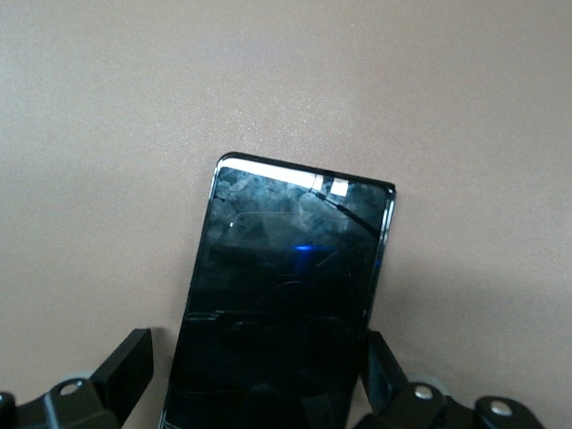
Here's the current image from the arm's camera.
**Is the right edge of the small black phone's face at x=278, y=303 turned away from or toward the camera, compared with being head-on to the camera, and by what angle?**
5° toward the camera

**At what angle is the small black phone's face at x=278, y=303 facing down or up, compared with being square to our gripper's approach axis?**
10° up

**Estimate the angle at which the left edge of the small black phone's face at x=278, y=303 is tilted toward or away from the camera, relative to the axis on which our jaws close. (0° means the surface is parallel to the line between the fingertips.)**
4° away from the camera

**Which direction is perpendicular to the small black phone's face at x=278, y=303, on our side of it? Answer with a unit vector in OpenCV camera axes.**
x=-0.06, y=-0.05, z=-1.00

